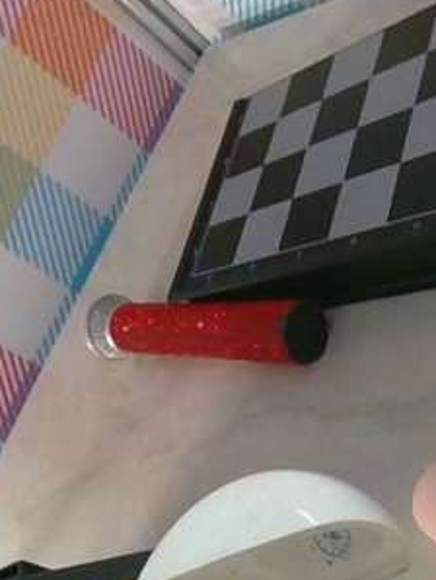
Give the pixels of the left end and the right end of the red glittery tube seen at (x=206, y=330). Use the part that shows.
(x=88, y=330) and (x=326, y=331)
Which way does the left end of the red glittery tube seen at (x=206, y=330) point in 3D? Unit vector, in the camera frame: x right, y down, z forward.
[-0.65, 0.04, 0.76]
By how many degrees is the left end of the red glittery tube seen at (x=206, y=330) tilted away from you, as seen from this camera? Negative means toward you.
52
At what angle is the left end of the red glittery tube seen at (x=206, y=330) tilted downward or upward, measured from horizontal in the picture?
0°.
